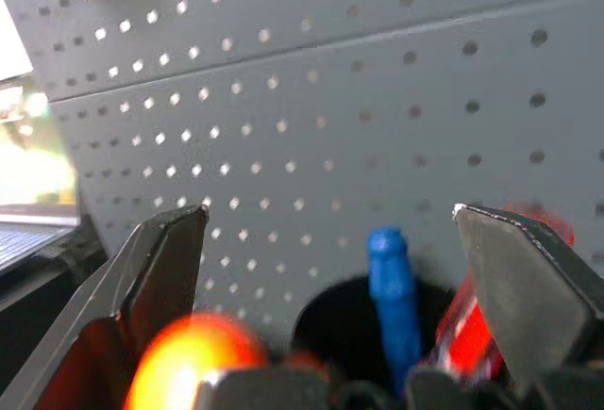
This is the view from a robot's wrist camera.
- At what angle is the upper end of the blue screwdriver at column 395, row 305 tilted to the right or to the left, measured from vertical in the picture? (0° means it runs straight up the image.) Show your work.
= Ends: upper column 382, row 227; lower column 408, row 394
Result: 9 deg left
